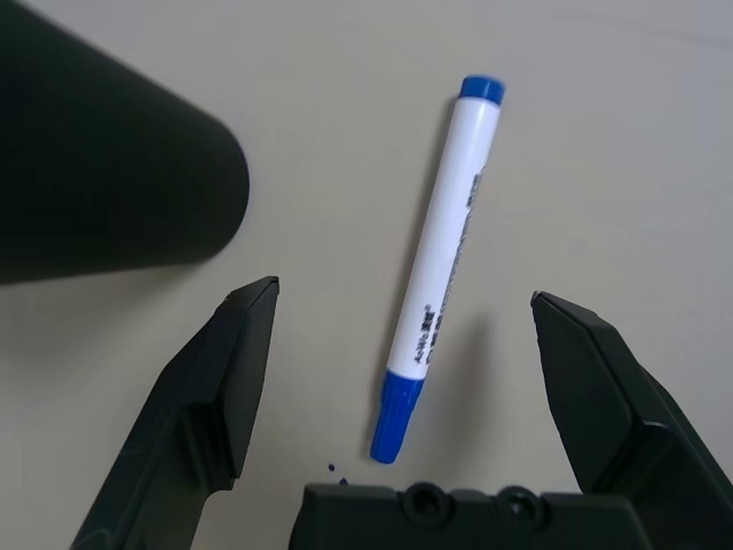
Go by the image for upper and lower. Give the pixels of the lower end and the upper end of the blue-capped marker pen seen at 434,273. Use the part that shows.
382,463 and 486,76
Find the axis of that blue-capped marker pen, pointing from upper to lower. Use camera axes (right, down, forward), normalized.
(-0.24, 0.96, 0.11)
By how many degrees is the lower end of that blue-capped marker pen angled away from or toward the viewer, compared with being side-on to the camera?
away from the viewer by 5 degrees
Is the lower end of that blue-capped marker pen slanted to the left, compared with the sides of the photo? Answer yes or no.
yes
